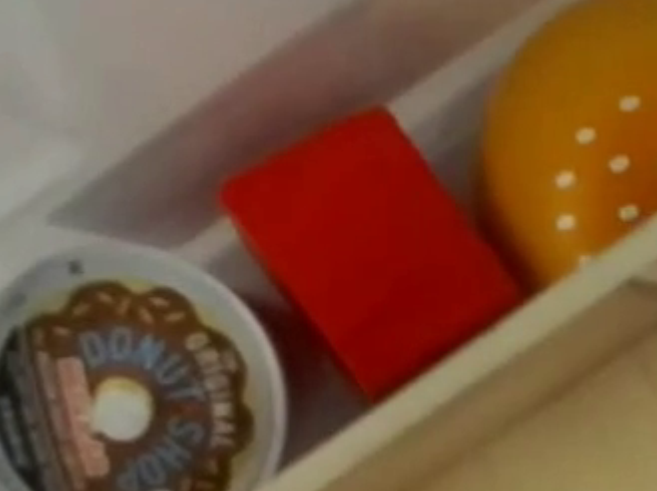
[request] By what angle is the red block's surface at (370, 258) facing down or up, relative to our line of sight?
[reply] up by 16°
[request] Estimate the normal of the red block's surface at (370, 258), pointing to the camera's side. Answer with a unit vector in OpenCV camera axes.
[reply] (0.02, -0.28, -0.96)
